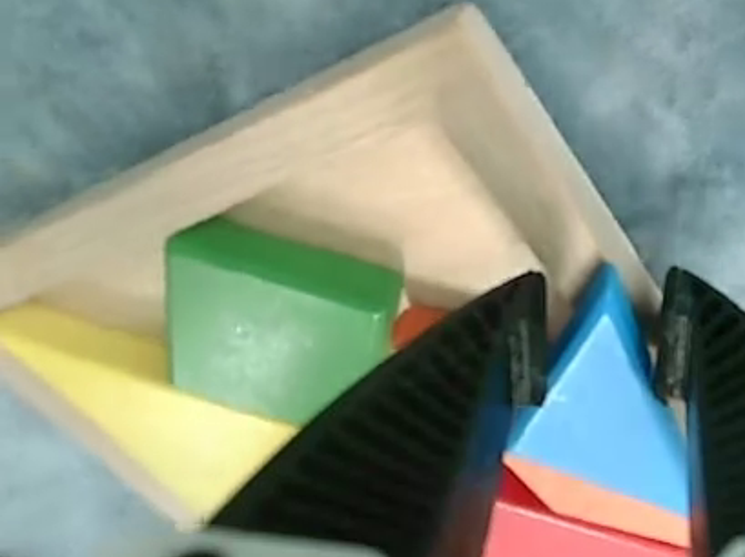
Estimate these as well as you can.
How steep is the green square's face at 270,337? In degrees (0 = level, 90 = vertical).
1°
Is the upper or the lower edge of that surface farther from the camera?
the lower edge
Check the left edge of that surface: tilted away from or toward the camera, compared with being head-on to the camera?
away from the camera
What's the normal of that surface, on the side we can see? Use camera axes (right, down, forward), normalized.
x=-0.33, y=0.64, z=-0.70
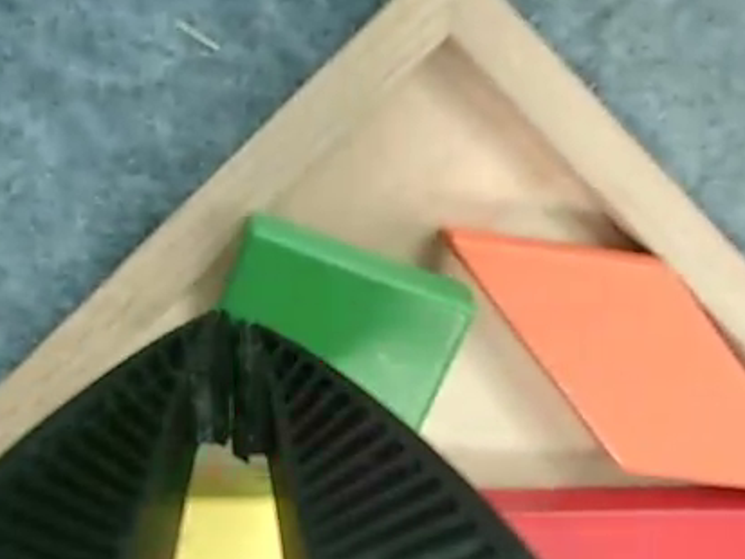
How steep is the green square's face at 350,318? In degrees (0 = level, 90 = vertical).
6°
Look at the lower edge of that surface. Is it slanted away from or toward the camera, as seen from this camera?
away from the camera
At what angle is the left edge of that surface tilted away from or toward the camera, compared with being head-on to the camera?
4° toward the camera
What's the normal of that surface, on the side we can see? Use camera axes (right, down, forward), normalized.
x=0.09, y=0.29, z=-0.95
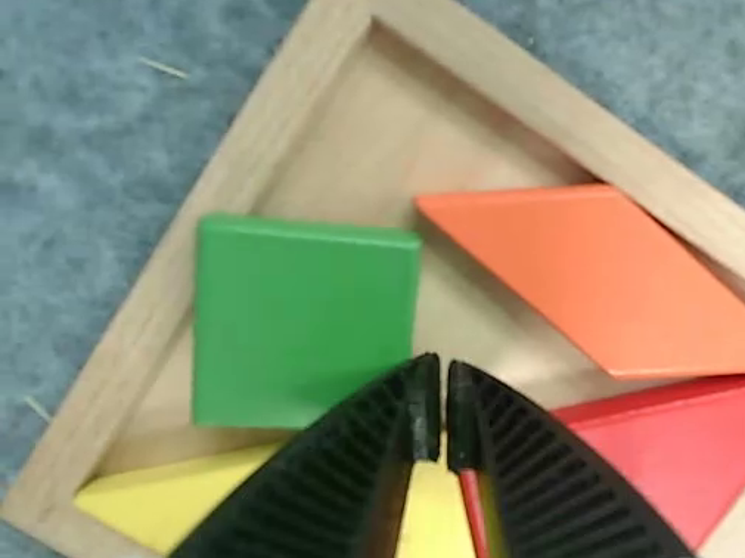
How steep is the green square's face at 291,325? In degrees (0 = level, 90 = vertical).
6°
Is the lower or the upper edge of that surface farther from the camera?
the lower edge
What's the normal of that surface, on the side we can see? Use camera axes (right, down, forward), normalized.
x=-0.03, y=0.22, z=-0.97
